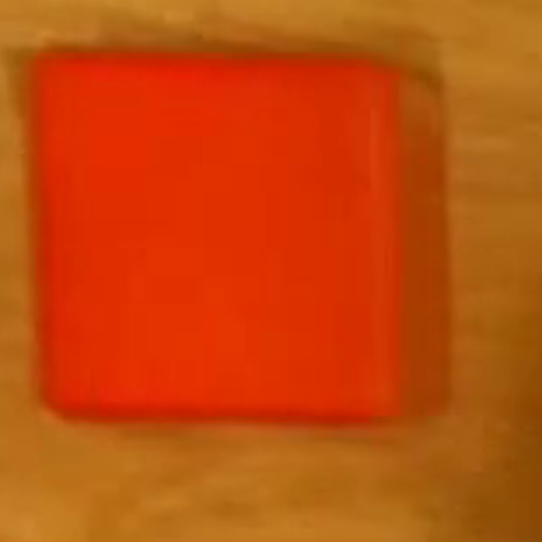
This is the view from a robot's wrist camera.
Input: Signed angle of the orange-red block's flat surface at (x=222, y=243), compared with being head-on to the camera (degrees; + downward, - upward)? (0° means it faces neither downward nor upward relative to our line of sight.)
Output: 4
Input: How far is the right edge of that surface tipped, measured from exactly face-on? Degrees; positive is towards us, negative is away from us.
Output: 6
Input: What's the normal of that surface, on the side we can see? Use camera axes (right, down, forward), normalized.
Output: [-0.09, 0.09, -0.99]
